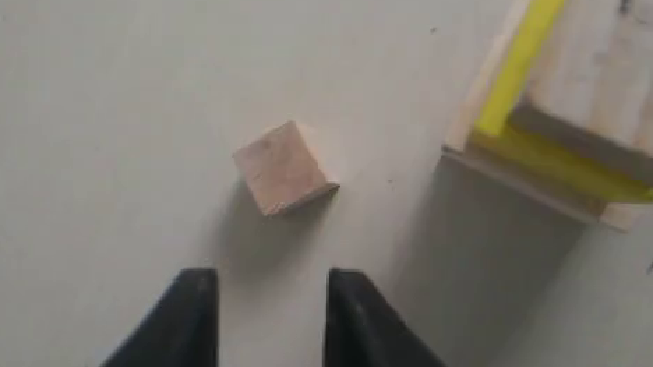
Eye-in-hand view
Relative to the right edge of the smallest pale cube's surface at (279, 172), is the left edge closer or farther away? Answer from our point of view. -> farther away
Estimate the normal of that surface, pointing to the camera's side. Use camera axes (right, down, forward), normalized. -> (-0.17, -0.03, -0.98)
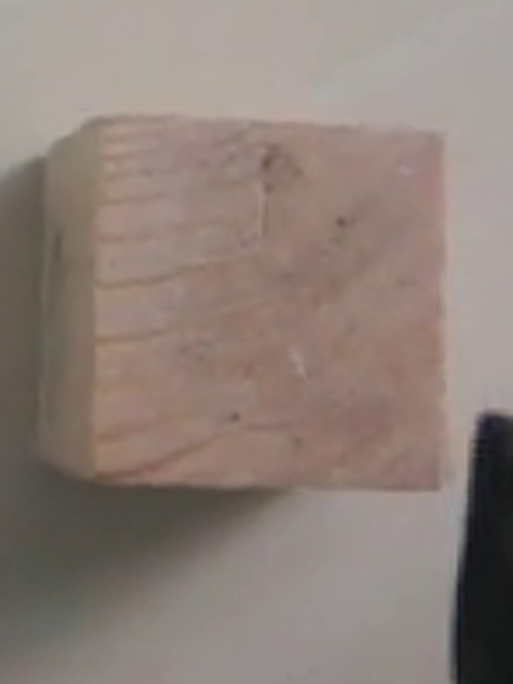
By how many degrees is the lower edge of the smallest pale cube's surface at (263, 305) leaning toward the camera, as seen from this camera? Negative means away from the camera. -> 3
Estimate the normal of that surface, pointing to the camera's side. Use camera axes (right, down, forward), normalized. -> (0.26, -0.02, -0.96)
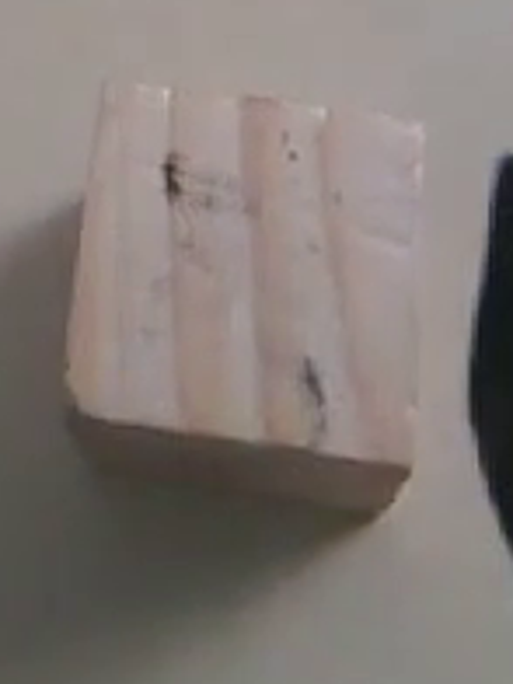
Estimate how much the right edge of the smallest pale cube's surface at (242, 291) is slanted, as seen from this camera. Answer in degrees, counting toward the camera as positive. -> -2
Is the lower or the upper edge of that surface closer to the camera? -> the lower edge
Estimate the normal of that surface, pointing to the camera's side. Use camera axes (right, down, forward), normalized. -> (0.04, -0.22, -0.98)
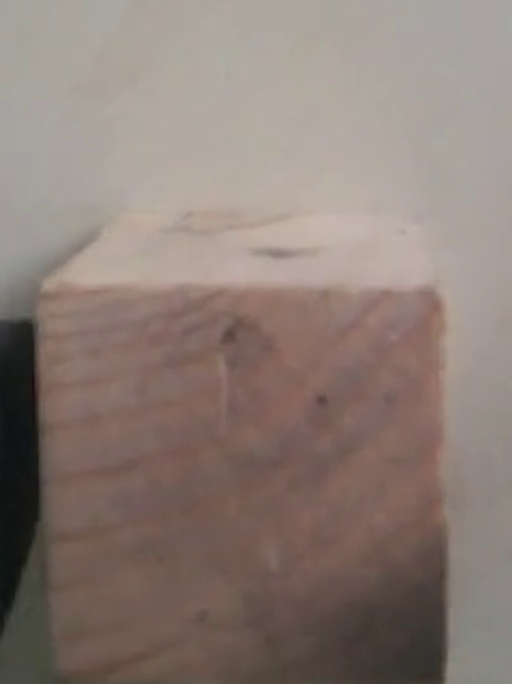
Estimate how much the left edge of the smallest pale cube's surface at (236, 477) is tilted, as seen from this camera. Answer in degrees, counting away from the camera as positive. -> 5
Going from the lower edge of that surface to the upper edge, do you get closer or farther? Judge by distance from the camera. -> closer
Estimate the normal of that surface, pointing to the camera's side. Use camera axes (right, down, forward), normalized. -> (-0.07, 0.25, -0.97)
